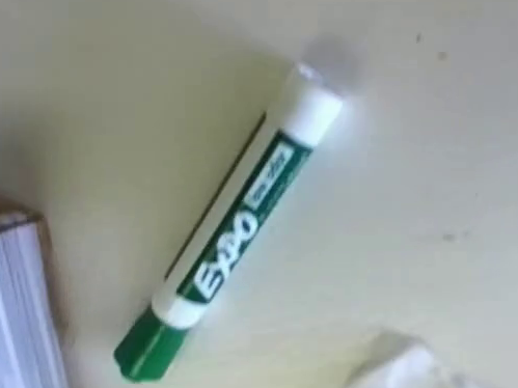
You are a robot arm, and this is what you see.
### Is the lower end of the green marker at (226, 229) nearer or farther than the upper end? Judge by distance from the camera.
farther

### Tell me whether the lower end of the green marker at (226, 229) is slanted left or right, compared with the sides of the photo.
left

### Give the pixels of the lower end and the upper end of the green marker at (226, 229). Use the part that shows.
(128, 378) and (325, 80)

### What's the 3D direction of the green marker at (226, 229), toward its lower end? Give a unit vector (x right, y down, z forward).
x=-0.54, y=0.80, z=0.26

